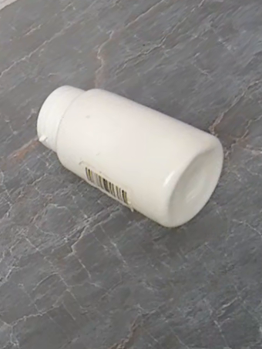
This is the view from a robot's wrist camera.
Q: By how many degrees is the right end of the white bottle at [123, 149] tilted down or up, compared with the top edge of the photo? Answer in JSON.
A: {"direction": "down", "degrees": 30}
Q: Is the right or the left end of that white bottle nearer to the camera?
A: the right end
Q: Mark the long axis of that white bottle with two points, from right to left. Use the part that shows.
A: [208, 198] and [43, 103]
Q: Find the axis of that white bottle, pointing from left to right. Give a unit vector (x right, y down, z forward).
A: x=0.73, y=0.45, z=-0.52
